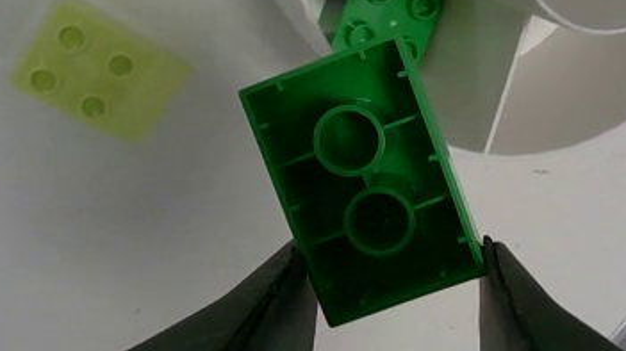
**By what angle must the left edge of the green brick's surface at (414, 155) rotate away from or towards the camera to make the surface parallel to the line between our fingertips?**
0°

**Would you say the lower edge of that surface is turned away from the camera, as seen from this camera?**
yes

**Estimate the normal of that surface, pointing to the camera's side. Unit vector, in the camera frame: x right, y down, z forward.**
(-0.16, 0.19, -0.97)

